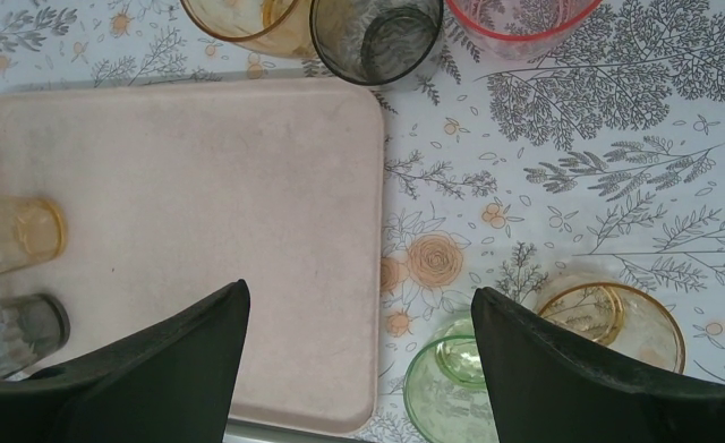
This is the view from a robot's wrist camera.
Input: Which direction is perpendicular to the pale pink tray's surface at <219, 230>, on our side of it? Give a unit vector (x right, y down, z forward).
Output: (-0.28, 0.09, -0.96)
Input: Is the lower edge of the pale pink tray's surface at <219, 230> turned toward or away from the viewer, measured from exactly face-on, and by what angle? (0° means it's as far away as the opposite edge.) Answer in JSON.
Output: {"direction": "away", "degrees": 8}
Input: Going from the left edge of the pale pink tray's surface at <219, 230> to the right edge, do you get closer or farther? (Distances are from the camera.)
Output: Closer.
